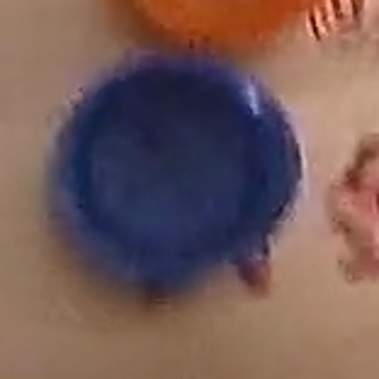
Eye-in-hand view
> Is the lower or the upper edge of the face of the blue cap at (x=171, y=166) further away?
the lower edge
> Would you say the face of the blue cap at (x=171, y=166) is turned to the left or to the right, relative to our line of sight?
to the right
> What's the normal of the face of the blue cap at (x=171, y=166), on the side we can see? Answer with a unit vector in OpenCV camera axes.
[0.17, 0.16, -0.97]
